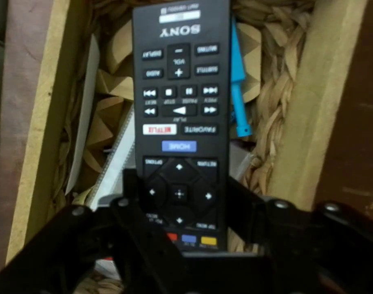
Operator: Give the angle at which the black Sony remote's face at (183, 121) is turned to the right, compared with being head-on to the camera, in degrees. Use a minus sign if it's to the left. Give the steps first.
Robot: Normal (right, down, forward): [-0.18, 0.13, -0.98]
Result: -11
